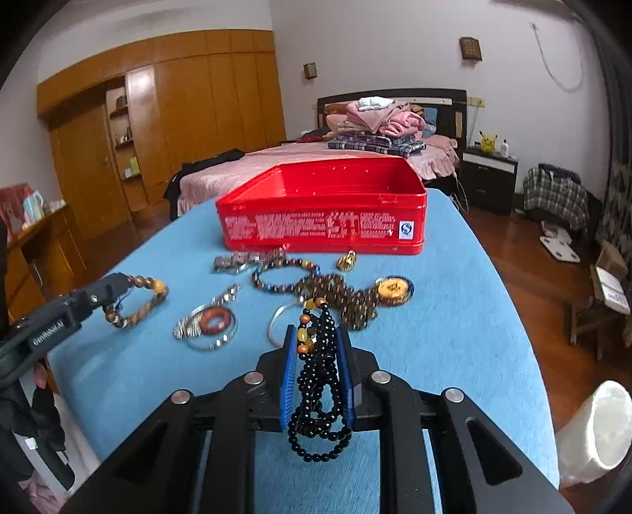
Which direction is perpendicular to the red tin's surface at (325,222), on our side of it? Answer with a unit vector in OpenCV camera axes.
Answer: [-0.22, 0.51, -0.83]
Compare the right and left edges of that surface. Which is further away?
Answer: left
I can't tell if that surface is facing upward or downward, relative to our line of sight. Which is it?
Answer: down
